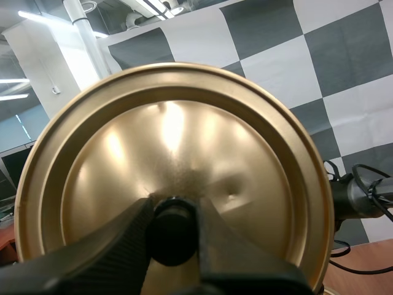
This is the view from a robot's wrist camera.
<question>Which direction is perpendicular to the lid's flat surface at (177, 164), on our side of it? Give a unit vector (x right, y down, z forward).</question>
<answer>x=0.01, y=-0.05, z=-1.00</answer>
